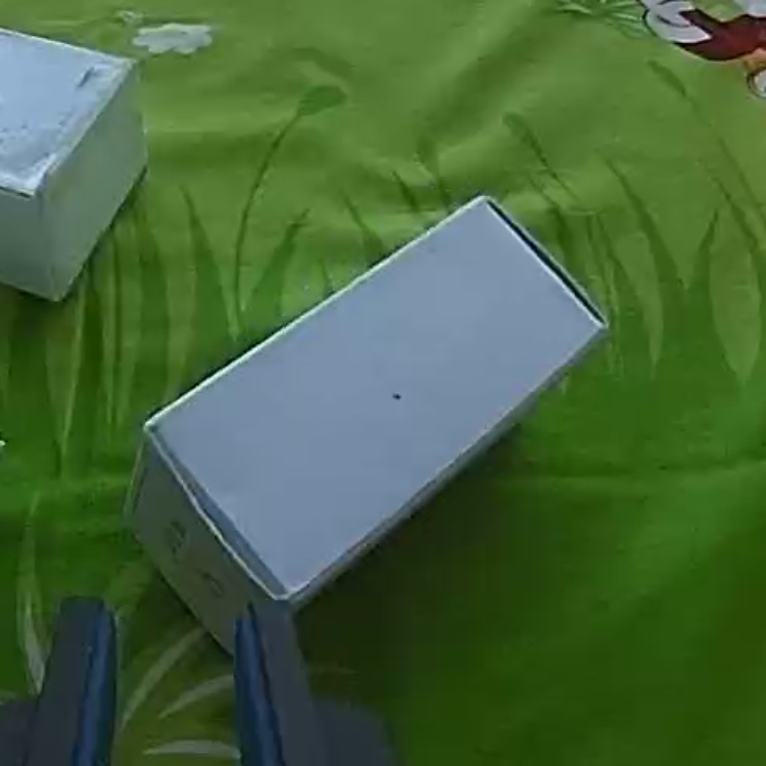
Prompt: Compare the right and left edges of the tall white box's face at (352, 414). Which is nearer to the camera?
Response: left

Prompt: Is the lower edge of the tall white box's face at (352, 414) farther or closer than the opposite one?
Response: closer

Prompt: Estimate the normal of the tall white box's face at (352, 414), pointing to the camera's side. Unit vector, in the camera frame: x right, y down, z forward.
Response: x=0.25, y=-0.37, z=-0.89

